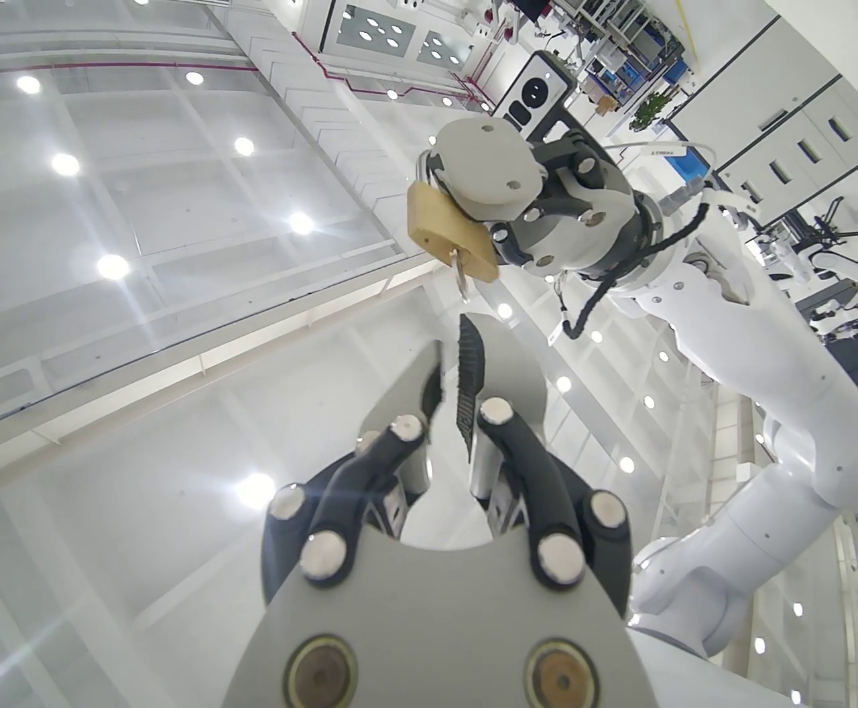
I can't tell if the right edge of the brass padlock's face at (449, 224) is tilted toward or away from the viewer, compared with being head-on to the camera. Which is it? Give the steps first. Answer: Normal (right, down, forward): x=0.37, y=-0.33, z=-0.87
Result: Away from the viewer
